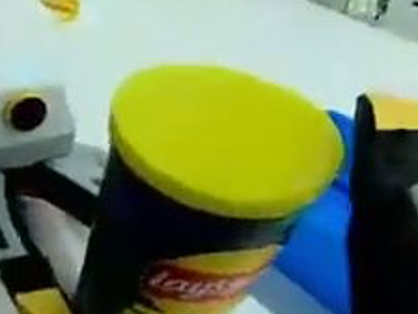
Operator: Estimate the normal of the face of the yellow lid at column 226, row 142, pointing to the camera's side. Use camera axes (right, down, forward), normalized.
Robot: (0.27, -0.71, -0.65)
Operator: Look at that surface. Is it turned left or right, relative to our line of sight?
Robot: right
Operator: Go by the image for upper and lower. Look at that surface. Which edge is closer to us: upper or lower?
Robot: lower
